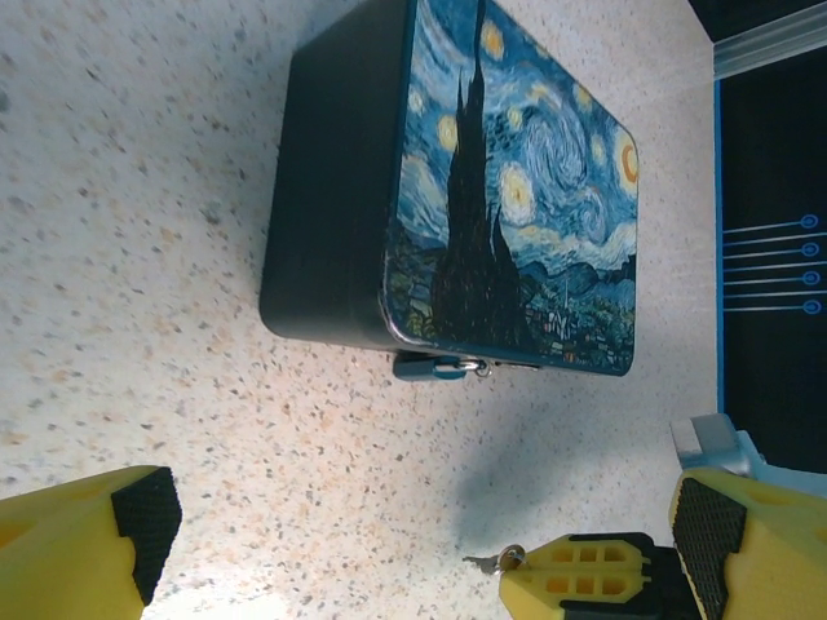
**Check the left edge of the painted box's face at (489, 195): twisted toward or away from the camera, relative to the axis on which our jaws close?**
Toward the camera.

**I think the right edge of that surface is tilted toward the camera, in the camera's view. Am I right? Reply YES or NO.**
NO

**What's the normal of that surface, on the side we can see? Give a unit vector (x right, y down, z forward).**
(0.70, -0.03, -0.71)

